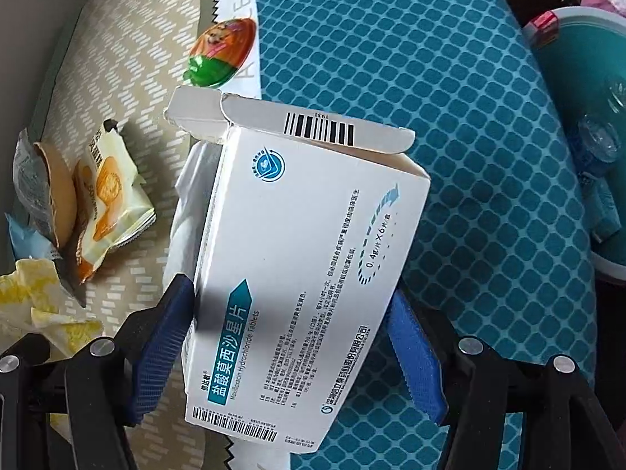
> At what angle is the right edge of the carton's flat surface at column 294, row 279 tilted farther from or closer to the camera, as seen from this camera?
closer to the camera by 3°
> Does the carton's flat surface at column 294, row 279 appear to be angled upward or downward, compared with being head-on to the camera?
downward
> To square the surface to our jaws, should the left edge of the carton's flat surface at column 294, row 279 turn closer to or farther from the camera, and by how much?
turn it closer to the camera by 4°
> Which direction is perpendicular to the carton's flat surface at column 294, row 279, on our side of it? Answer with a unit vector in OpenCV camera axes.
[0.00, 0.28, -0.96]
